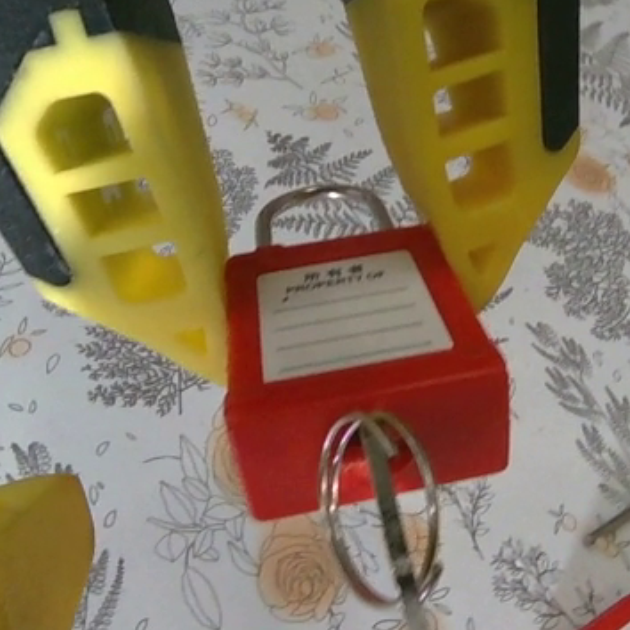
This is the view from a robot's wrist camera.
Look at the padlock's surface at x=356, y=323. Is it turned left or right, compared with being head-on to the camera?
left
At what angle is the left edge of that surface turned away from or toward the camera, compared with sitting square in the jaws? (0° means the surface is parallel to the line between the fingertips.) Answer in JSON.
{"direction": "away", "degrees": 4}
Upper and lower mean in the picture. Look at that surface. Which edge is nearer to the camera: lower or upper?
the lower edge
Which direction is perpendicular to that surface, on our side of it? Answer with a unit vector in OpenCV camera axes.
x=-0.14, y=-0.82, z=-0.56
